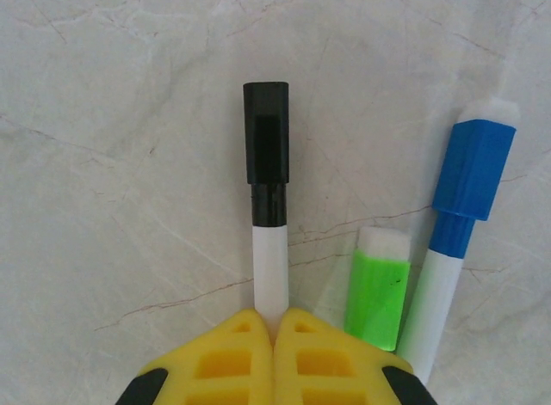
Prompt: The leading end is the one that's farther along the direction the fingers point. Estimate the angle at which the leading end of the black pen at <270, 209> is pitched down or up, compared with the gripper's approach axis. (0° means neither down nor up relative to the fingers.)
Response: 73 deg up

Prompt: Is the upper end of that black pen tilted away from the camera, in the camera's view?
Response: no

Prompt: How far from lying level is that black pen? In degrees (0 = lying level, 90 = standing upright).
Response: 4 deg

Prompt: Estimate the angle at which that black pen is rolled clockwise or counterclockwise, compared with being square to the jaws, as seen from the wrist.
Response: 0 deg

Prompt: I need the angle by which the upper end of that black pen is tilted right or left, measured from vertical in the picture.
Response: 1 deg left

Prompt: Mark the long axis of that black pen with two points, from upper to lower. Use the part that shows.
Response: <268, 82> and <271, 339>

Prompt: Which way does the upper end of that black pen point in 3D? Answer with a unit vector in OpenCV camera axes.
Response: [-0.01, -0.99, -0.15]

